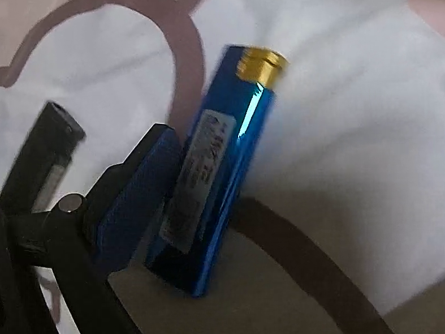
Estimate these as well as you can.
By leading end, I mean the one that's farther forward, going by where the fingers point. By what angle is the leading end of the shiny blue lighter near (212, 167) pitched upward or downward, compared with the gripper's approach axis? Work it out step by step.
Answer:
Ends: upper (260, 45); lower (172, 289)
Axis, lower to upper (right, down, forward): x=0.35, y=-0.93, z=-0.08
Fingers: x=0.27, y=-0.61, z=0.75
Result: 51 degrees upward.
